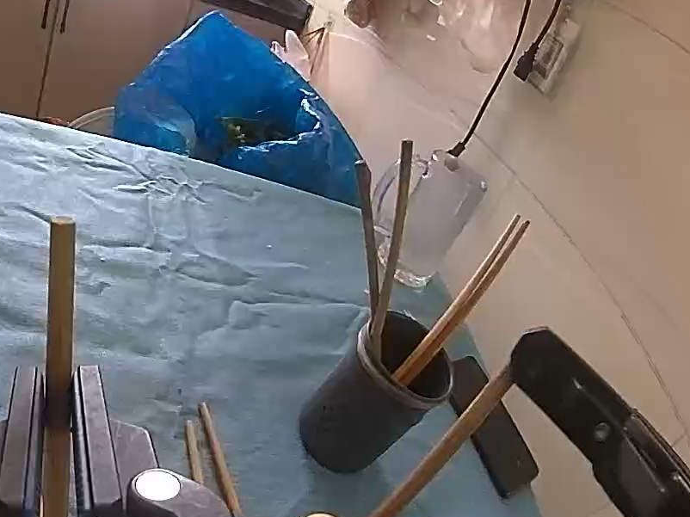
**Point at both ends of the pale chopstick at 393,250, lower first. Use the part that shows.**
368,358 and 409,139

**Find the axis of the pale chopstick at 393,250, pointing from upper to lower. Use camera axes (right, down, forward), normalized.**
x=-0.14, y=0.88, z=0.45

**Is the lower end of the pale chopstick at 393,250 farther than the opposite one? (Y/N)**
Y

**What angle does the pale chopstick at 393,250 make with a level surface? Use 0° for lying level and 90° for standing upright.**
67°

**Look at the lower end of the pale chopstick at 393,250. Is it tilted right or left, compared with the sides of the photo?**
left

